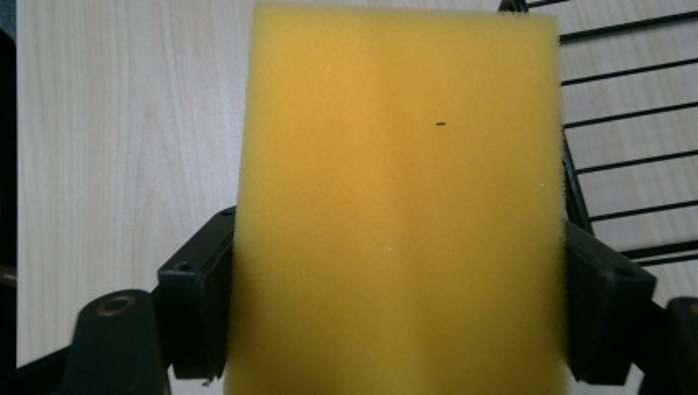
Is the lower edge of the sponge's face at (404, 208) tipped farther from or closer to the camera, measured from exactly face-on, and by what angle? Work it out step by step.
Normal (right, down, forward): (0.01, -0.05, -1.00)
Result: 1 degree closer to the camera
